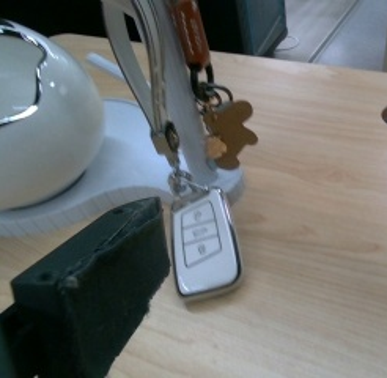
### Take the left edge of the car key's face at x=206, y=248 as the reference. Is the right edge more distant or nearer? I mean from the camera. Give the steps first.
Normal (right, down, forward): (-0.24, -0.41, -0.88)
Result: nearer

